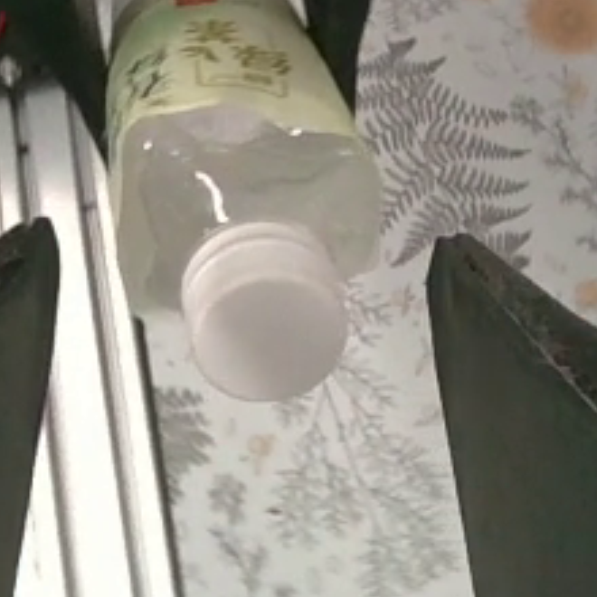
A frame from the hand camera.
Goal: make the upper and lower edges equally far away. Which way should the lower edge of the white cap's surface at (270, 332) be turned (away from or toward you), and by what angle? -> turn it toward me by 34°
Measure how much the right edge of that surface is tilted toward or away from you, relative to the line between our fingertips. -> away by 7°
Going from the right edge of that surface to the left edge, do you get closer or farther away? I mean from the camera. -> closer
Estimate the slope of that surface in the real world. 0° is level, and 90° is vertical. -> 46°
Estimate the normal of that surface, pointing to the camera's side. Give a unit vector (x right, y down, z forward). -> [0.16, 0.53, -0.84]
